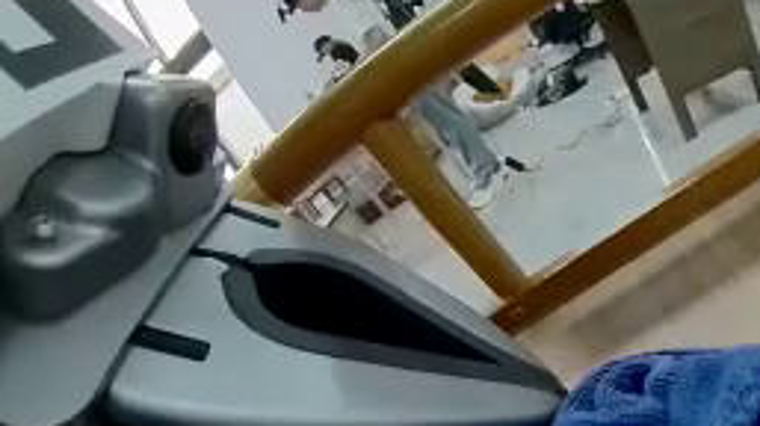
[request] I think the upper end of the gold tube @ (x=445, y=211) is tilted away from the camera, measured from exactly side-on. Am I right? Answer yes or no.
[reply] No
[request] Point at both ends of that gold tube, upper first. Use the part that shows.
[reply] (x=373, y=123) and (x=517, y=292)
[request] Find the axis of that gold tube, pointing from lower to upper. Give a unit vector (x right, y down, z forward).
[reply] x=-0.66, y=-0.74, z=-0.09
